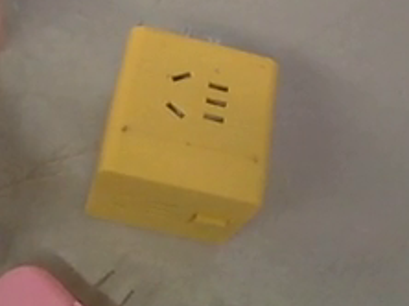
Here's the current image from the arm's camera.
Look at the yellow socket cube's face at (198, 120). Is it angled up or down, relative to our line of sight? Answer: up
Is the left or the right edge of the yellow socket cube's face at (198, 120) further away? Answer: right
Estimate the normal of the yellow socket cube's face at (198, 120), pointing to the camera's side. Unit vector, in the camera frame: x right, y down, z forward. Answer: (0.23, -0.33, -0.92)
